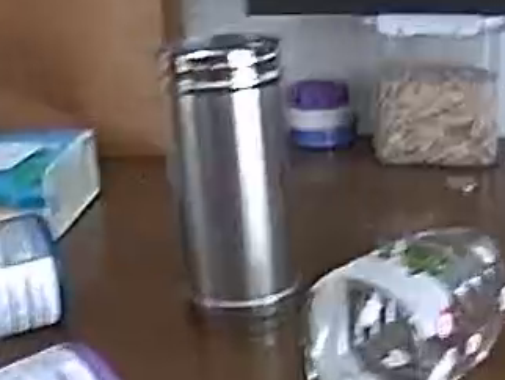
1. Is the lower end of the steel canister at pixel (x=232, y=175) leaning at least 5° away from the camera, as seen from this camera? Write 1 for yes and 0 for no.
1
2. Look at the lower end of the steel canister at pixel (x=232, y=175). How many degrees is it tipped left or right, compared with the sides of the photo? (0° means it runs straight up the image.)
4° right
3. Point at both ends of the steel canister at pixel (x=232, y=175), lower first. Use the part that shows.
(x=242, y=316) and (x=221, y=35)
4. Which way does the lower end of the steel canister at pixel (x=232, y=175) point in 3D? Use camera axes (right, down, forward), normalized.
x=0.06, y=0.95, z=0.31
